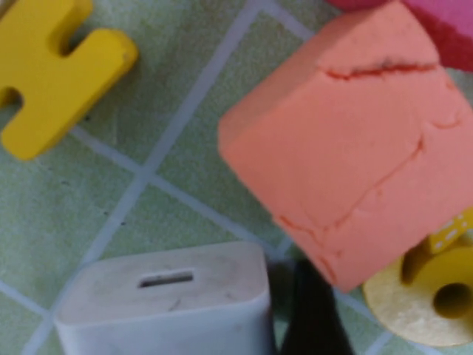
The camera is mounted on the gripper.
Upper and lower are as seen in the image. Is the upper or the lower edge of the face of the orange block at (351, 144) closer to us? upper
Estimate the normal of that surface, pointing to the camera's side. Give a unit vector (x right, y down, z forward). (0.00, 0.26, -0.97)
